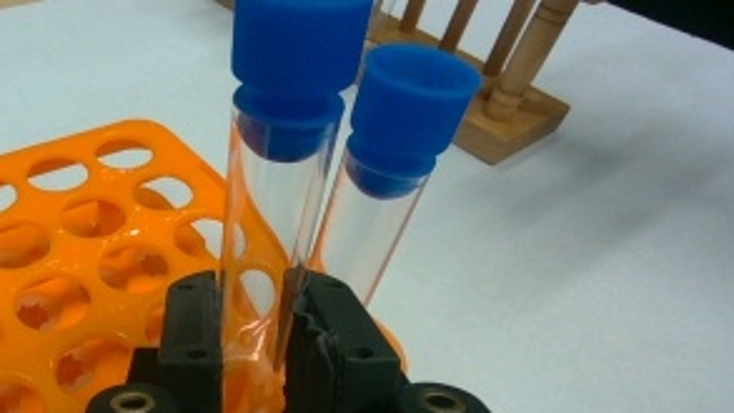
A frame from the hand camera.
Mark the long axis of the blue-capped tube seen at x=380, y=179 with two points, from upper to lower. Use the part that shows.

x=431, y=48 and x=335, y=293

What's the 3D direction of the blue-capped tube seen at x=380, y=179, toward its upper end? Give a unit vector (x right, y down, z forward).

(0.26, -0.72, -0.64)

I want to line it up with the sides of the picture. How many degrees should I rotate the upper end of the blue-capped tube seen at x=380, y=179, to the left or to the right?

turn it to the left by 22°

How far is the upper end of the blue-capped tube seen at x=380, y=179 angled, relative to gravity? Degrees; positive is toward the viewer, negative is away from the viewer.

4

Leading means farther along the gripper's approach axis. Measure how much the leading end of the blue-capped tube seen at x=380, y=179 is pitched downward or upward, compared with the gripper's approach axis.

downward by 54°

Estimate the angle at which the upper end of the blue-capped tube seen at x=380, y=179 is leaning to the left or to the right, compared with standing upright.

0°

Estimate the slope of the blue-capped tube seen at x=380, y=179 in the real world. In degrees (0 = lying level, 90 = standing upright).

86°

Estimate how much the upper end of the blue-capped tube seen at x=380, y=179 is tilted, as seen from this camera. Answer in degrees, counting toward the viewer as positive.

39

